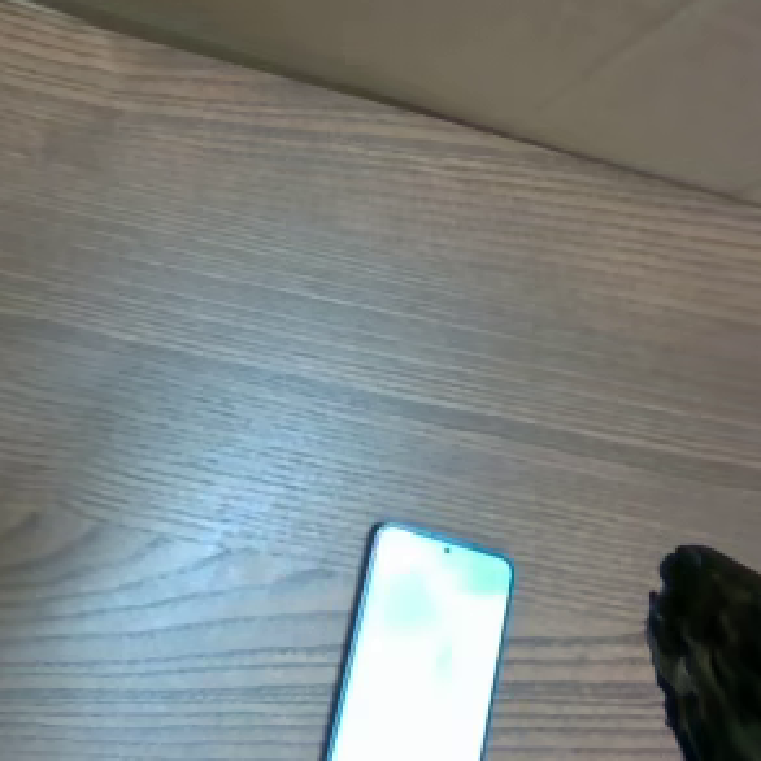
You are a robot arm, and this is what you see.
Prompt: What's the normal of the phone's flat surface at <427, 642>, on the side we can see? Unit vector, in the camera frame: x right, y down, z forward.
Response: x=0.36, y=-0.13, z=-0.92

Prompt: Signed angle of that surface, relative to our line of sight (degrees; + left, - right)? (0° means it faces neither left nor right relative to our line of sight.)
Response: -24

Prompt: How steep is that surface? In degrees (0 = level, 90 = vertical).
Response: 1°

